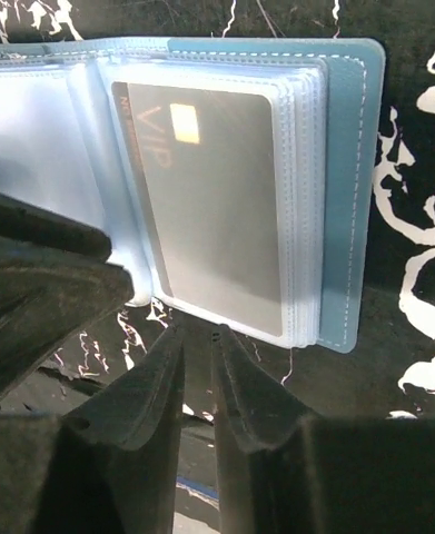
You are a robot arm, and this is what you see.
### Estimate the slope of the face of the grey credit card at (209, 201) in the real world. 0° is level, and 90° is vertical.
3 degrees

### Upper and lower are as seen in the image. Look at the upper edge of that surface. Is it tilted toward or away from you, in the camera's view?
Toward

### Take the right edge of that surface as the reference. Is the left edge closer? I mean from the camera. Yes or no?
No

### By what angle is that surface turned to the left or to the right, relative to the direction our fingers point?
32 degrees left

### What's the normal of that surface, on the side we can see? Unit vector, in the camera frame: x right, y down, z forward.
x=-0.50, y=0.58, z=-0.65

